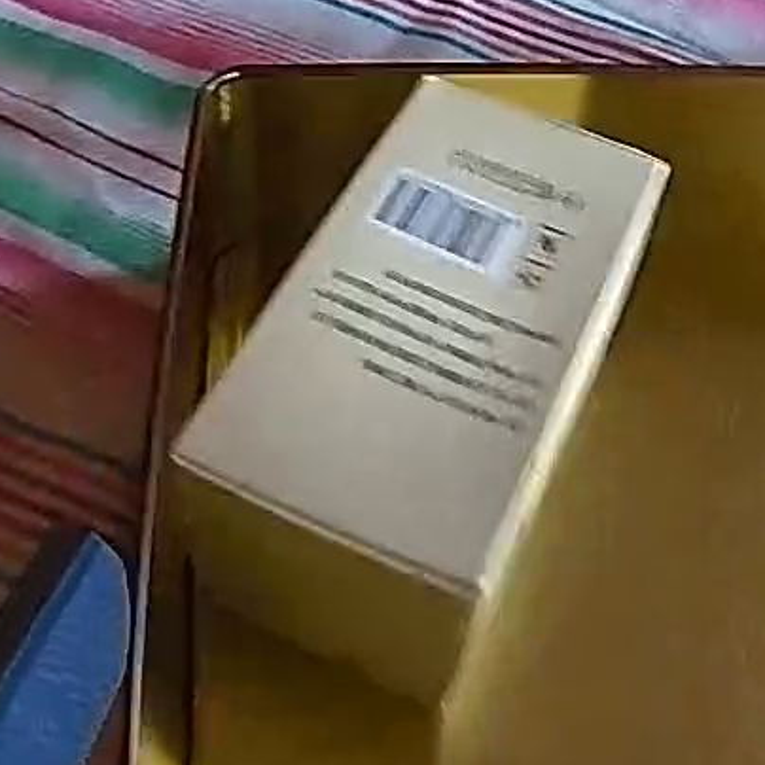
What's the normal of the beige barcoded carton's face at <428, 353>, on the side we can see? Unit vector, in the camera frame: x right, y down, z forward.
(0.07, -0.55, -0.84)
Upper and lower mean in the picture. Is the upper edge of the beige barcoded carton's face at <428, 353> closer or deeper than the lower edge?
Deeper
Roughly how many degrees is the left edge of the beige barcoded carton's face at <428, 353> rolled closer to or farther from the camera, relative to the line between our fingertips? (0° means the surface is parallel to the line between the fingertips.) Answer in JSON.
{"direction": "closer", "degrees": 6}
